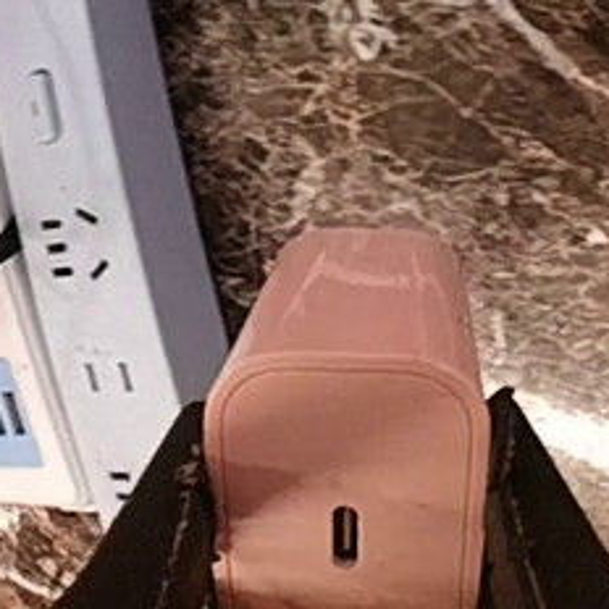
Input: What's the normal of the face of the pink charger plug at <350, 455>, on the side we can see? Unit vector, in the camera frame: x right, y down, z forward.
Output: (-0.16, 0.37, -0.92)
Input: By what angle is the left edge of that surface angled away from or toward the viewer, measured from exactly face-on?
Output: away from the viewer by 7 deg
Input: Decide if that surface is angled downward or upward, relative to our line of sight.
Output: downward
